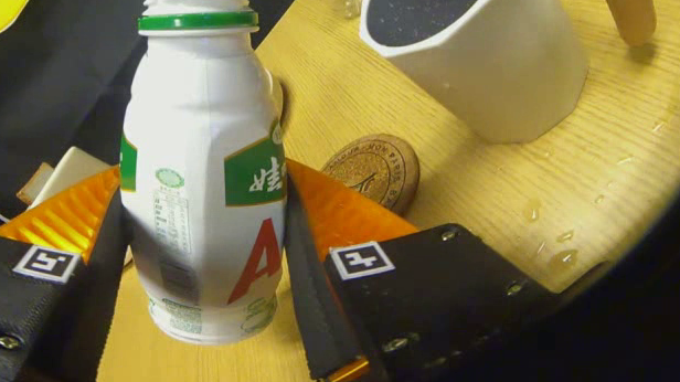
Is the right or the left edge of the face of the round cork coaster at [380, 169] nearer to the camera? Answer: the right edge
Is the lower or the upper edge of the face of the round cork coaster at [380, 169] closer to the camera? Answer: the lower edge
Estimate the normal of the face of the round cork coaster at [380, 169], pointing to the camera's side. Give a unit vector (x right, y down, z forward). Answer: (-0.60, -0.34, -0.72)
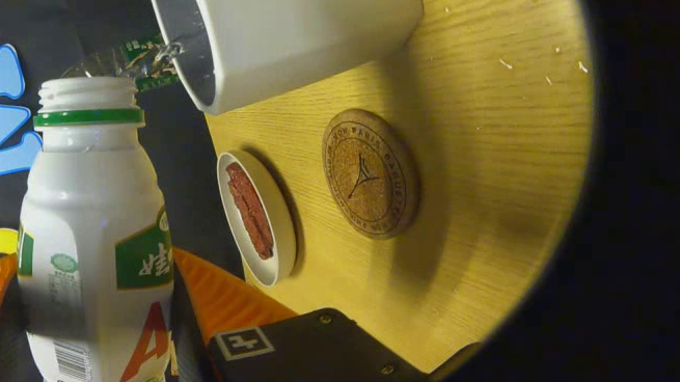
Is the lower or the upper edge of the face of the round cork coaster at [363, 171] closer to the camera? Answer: the upper edge
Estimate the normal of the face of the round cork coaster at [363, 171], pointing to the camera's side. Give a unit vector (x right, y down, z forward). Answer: (-0.78, 0.32, -0.54)
